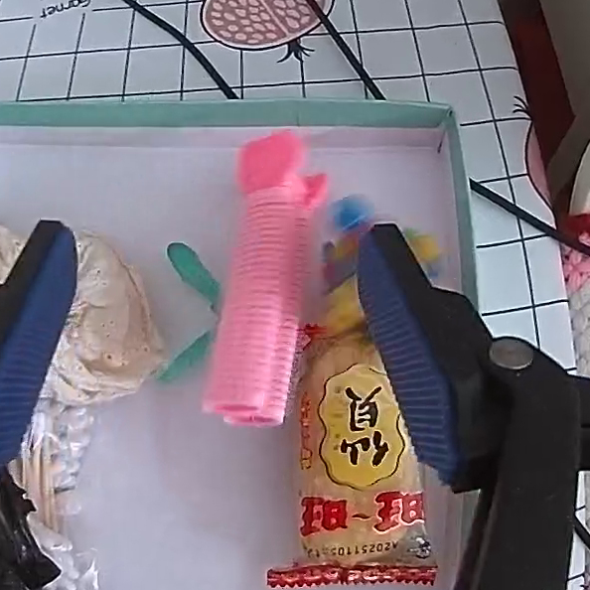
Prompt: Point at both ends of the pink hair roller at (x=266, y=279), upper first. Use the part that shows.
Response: (x=284, y=131) and (x=243, y=426)

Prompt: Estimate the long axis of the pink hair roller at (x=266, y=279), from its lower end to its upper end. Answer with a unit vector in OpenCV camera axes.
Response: x=0.09, y=-0.91, z=0.40

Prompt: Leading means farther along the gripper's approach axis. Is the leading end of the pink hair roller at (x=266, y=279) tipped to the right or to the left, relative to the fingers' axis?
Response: right

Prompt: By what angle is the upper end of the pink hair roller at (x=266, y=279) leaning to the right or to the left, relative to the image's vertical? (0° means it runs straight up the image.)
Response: right by 8 degrees

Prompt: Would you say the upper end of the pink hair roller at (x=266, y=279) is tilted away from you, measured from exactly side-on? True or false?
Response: true

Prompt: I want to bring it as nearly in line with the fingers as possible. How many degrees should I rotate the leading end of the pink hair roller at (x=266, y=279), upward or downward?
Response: turn it down by 31 degrees

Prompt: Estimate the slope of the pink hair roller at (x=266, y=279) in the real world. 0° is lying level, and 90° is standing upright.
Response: 9 degrees

